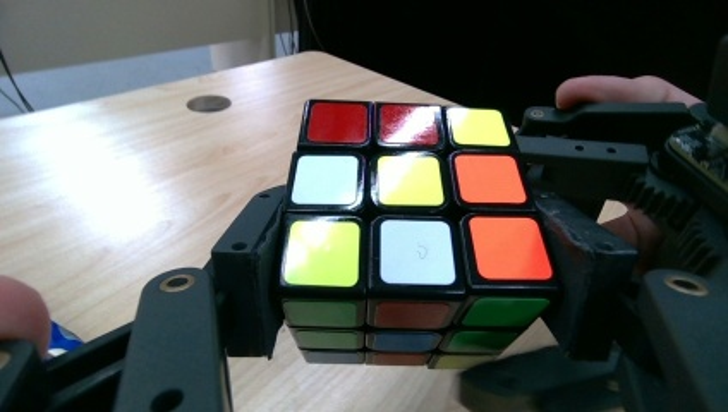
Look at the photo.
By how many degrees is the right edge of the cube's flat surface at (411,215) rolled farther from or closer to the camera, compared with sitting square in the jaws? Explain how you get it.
Normal (right, down, forward): [0.01, -0.52, -0.85]
Line between the fingertips: [1.00, 0.00, 0.00]
Result: 1 deg farther.
